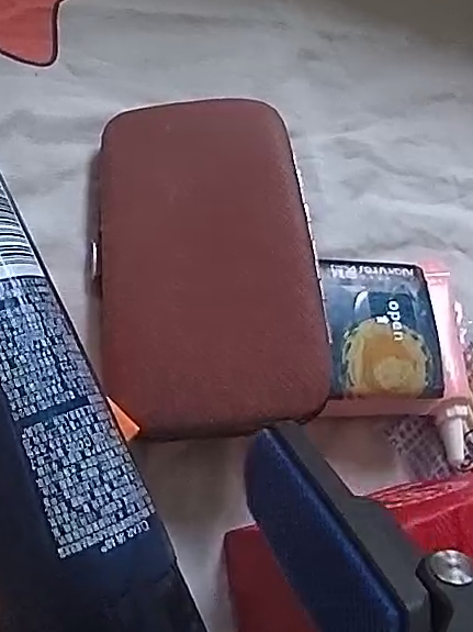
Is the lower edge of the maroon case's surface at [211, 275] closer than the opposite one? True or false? true
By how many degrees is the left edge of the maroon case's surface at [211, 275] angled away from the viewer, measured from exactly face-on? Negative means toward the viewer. -1
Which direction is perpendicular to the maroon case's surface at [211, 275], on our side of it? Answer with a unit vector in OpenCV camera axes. [0.06, -0.40, -0.92]
